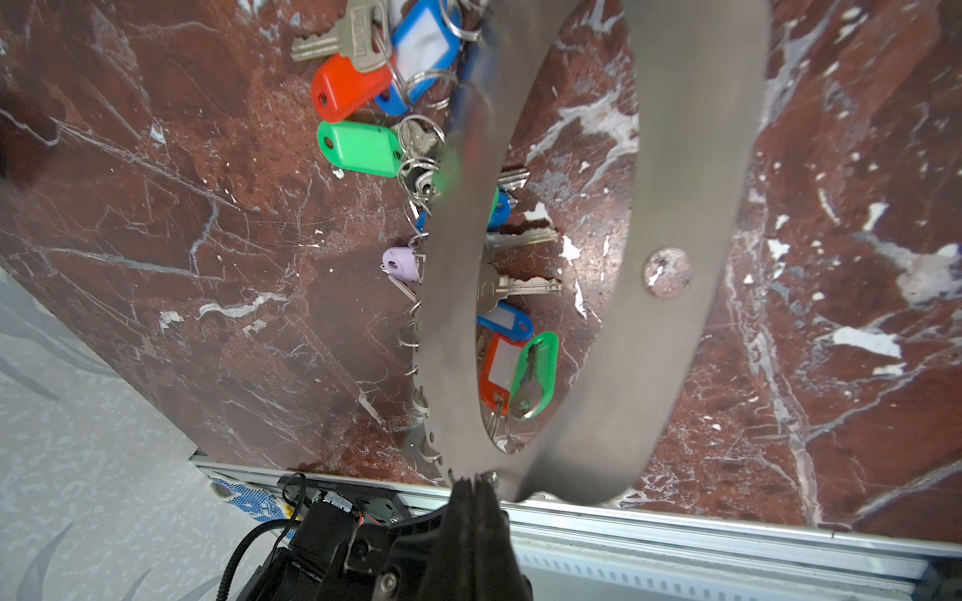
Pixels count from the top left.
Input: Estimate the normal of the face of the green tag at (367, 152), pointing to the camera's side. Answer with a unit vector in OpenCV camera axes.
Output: [-0.21, 0.56, -0.80]
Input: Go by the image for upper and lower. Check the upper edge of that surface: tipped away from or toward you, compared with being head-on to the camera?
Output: Toward
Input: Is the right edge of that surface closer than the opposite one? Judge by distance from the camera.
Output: Yes
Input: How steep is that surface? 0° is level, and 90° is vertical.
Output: 3°
